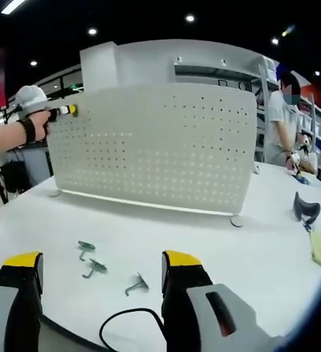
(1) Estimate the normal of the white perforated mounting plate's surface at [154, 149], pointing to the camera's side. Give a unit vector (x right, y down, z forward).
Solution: x=-0.14, y=0.38, z=-0.92
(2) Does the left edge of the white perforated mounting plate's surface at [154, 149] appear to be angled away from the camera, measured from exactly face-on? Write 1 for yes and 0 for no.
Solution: 1
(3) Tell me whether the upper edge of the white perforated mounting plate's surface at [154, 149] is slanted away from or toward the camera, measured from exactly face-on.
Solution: toward
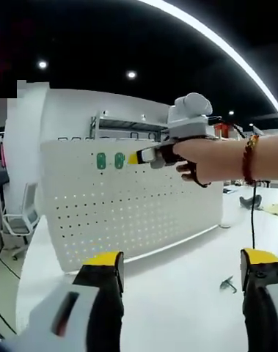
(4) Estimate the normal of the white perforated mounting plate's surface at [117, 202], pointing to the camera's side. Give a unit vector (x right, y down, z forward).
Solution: x=0.44, y=0.05, z=-0.90
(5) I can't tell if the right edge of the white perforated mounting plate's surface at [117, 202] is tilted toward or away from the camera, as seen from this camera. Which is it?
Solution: away
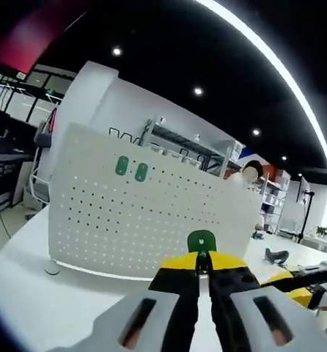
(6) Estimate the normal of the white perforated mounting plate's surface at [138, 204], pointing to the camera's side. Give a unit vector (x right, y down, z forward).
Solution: x=0.31, y=0.09, z=-0.95
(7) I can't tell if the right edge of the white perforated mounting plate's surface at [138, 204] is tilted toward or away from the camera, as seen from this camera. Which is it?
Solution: away
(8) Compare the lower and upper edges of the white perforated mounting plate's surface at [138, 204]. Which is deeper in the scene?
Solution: lower
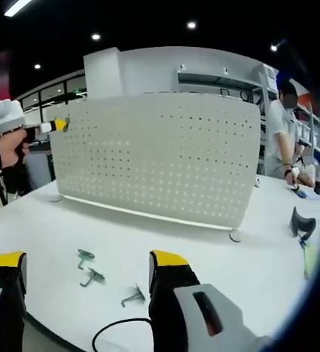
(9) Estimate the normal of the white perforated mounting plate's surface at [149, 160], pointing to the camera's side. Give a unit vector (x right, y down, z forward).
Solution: x=-0.15, y=0.32, z=-0.94
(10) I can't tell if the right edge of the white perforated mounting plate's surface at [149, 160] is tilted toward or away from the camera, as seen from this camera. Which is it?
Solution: toward
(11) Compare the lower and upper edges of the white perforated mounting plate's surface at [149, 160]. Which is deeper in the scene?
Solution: lower
